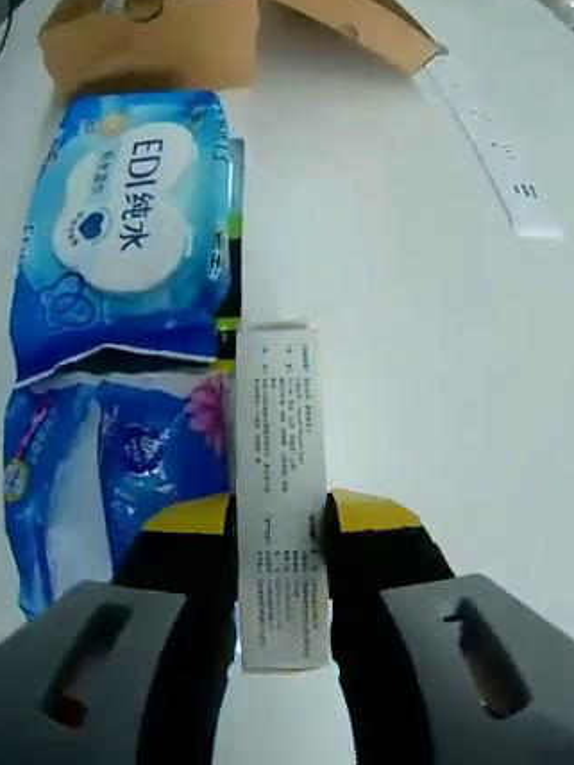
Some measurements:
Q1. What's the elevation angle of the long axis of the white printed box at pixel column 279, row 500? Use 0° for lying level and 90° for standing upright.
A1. 7°

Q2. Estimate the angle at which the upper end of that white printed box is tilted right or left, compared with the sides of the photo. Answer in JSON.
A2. {"direction": "left", "degrees": 3}

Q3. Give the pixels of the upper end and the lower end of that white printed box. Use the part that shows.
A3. column 271, row 323 and column 288, row 671

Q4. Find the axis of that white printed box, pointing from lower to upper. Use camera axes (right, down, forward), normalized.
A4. (-0.05, -0.95, 0.29)

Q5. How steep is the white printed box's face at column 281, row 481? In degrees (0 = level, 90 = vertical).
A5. 8°

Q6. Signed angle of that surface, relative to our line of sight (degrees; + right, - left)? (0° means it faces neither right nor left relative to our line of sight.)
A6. 1

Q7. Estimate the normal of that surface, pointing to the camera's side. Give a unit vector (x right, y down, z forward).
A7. (0.03, -0.30, -0.95)

